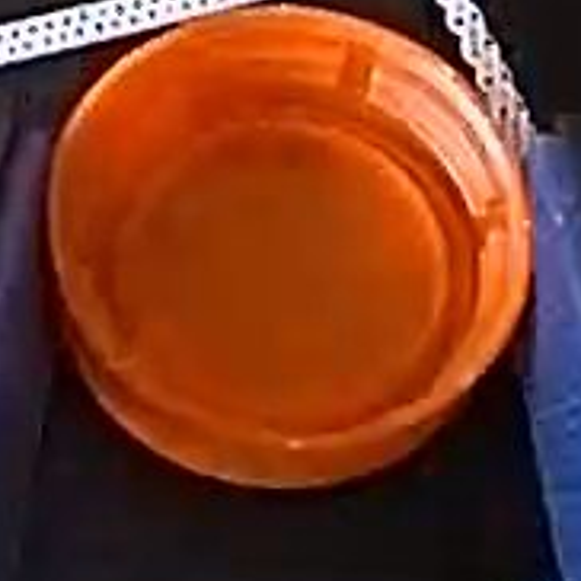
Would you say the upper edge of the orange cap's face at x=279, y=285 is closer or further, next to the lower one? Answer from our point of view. further
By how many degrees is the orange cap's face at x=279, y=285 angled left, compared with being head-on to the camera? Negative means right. -5
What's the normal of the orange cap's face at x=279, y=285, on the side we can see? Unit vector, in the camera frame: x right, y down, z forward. (0.10, -0.22, -0.97)
